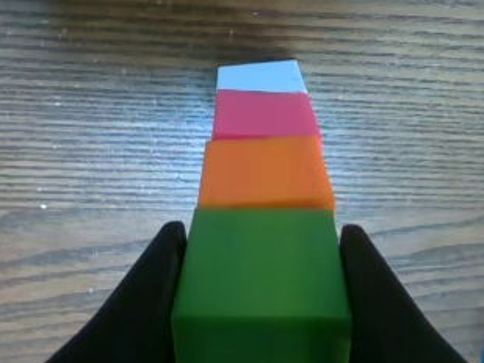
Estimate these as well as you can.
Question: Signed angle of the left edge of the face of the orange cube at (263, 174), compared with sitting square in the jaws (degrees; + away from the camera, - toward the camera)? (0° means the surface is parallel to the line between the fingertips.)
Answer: 2

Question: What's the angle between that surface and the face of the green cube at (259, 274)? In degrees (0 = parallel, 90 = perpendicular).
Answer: 2 degrees

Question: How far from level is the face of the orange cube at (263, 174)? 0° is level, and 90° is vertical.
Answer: 83 degrees

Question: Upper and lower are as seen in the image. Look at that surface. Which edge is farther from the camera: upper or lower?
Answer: upper

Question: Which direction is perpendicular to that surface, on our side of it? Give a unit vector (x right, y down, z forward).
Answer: [-0.04, -0.78, -0.63]

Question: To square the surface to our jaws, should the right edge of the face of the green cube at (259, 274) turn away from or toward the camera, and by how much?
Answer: turn it away from the camera by 2 degrees

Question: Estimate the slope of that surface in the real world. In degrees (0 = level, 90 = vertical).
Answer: 81 degrees

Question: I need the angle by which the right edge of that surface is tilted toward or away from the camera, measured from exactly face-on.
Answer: toward by 1 degree

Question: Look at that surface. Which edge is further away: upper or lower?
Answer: upper

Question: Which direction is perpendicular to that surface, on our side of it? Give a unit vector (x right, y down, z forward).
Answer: [-0.04, -0.76, -0.65]

